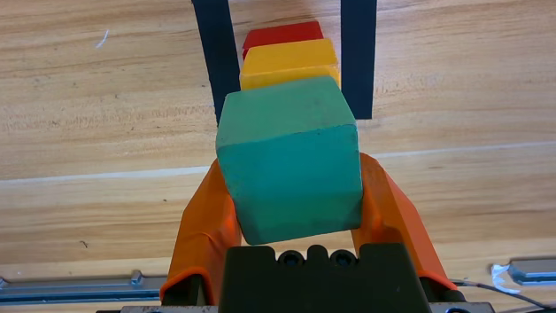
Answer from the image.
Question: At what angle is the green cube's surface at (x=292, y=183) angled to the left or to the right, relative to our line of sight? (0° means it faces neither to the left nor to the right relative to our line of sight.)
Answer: right by 5 degrees

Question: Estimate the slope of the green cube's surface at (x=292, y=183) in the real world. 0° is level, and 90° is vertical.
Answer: 3 degrees

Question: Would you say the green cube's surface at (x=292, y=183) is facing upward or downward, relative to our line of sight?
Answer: down

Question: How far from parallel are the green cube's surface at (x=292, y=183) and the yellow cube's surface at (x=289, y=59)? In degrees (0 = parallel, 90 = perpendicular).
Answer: 86 degrees

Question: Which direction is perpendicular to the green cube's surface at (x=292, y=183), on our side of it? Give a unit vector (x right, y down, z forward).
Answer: x=0.03, y=0.52, z=-0.86

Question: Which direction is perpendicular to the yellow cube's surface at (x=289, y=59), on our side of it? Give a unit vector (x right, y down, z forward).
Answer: x=-0.16, y=-0.80, z=-0.57

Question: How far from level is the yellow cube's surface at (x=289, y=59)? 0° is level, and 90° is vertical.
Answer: 87 degrees

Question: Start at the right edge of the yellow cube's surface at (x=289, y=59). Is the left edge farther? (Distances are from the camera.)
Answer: yes

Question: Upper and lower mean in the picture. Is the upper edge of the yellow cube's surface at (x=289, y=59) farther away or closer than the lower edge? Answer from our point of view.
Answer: farther away

